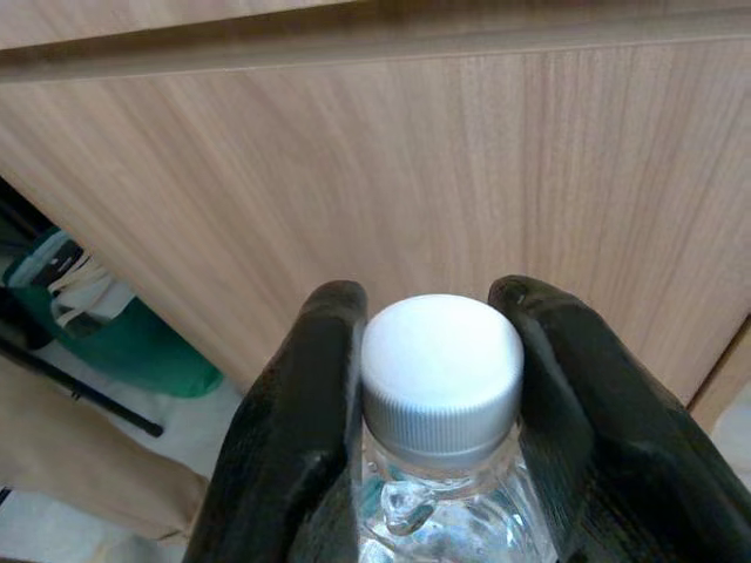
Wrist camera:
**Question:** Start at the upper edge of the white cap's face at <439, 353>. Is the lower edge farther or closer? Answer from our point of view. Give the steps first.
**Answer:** Normal (right, down, forward): x=-0.08, y=-0.75, z=-0.65
Result: closer

